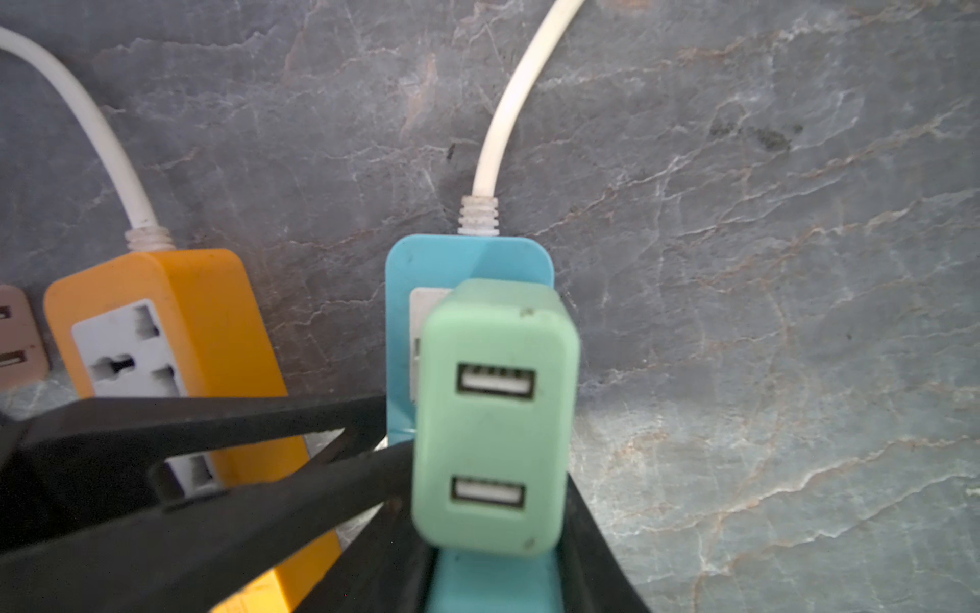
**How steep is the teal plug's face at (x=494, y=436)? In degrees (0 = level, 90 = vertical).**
1°

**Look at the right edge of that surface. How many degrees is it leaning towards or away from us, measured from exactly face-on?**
6° towards us

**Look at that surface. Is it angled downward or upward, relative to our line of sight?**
downward

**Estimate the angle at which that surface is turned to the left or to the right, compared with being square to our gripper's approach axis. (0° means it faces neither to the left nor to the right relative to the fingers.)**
6° to the left

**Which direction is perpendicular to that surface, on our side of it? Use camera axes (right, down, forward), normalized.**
(-0.10, 0.17, -0.98)

